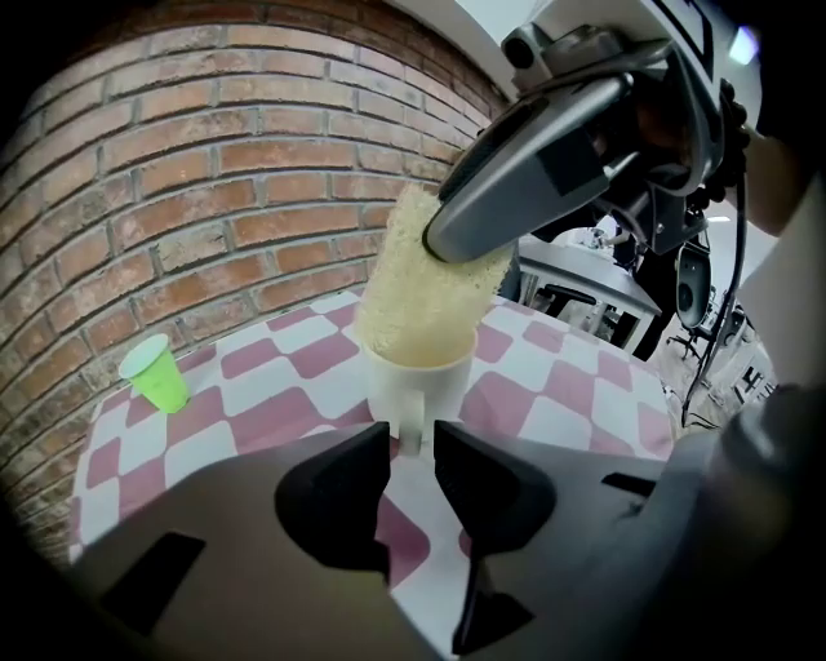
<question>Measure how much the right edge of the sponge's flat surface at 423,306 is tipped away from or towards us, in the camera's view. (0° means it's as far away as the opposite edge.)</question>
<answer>Away from us by 3 degrees.</answer>
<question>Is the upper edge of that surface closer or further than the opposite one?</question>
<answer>Closer.</answer>
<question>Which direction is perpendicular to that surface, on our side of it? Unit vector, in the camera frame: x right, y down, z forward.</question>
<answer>[0.00, 0.44, -0.90]</answer>
